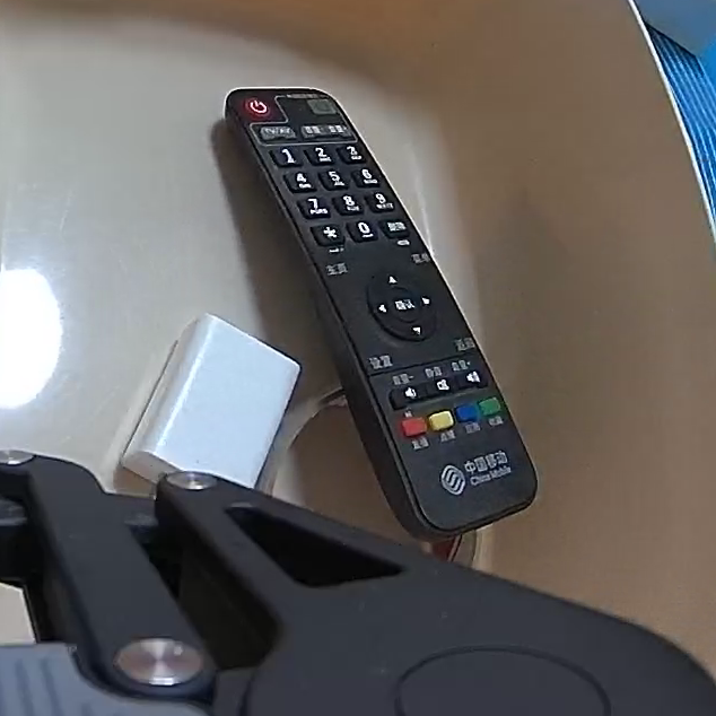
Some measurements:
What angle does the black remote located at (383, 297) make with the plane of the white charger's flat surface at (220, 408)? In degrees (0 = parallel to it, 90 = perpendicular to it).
13 degrees
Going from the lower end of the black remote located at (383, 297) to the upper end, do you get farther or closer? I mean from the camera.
farther
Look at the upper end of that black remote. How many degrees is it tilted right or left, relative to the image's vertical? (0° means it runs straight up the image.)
23 degrees left
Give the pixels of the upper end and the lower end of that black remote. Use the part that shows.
(272, 70) and (470, 533)
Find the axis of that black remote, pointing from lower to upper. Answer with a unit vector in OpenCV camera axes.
[-0.35, -0.86, 0.37]
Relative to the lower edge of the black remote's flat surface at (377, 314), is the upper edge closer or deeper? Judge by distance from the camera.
deeper
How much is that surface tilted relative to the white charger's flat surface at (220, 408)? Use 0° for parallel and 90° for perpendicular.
13 degrees
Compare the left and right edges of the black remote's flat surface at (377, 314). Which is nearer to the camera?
the left edge
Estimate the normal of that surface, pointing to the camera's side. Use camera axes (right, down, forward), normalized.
[0.41, -0.50, -0.76]
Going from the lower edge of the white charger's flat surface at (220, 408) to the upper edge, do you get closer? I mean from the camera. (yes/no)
no
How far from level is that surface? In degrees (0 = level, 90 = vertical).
2 degrees
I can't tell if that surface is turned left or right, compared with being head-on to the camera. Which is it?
right
